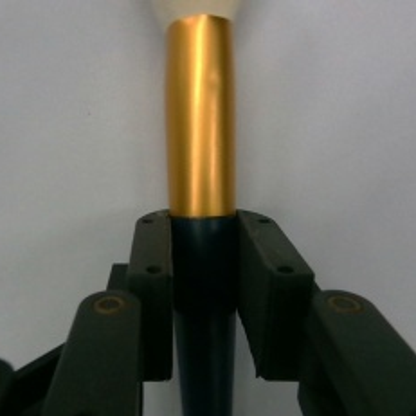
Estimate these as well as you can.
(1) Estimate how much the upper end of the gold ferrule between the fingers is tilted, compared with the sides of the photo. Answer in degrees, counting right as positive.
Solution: -1
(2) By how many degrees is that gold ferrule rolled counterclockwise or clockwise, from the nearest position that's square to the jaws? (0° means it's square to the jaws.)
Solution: counterclockwise by 2°
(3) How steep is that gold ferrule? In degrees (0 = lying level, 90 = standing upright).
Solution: 5°
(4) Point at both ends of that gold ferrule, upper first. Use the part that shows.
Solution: <196, 16> and <201, 216>
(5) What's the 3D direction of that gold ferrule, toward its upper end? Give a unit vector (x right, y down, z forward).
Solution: (-0.02, -0.99, -0.10)
